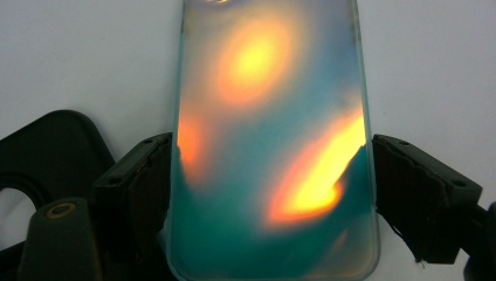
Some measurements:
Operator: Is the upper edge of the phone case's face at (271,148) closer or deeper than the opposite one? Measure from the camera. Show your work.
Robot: Normal (right, down, forward): x=-0.04, y=-0.21, z=-0.98
Result: deeper
